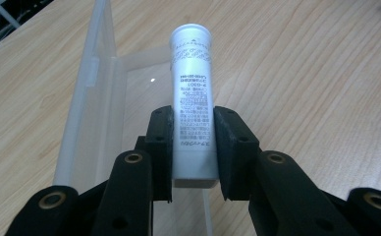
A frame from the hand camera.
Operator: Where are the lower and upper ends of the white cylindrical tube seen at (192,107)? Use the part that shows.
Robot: (195,187) and (188,24)
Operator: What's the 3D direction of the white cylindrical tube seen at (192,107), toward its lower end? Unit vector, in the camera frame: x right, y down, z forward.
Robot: x=0.04, y=0.92, z=-0.38
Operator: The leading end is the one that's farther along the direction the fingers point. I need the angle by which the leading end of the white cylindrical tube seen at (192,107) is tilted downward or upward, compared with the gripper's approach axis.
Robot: upward by 50°
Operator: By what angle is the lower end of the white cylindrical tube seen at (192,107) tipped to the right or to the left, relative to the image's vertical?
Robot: to the right by 3°
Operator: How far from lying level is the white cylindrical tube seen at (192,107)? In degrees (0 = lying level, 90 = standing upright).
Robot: 7°
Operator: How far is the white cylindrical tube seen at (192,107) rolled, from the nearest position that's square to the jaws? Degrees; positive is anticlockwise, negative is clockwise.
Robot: 0
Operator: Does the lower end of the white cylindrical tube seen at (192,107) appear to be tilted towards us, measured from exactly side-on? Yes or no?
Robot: yes
